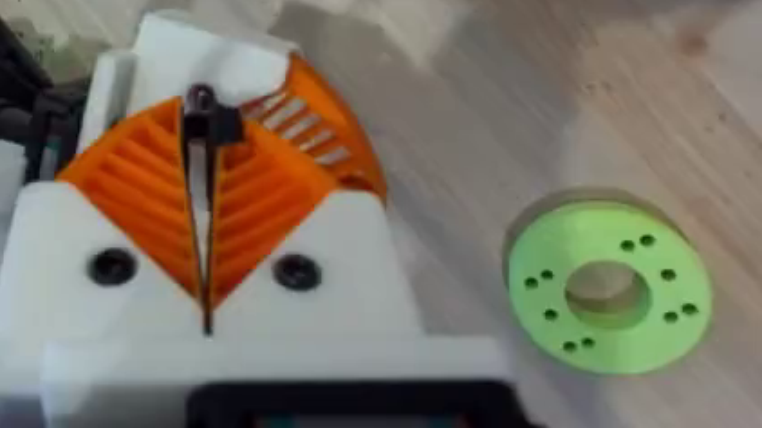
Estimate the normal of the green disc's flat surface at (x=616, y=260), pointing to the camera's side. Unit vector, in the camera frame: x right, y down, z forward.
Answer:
(-0.12, 0.33, -0.94)
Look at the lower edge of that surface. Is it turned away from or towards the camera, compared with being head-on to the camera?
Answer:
away
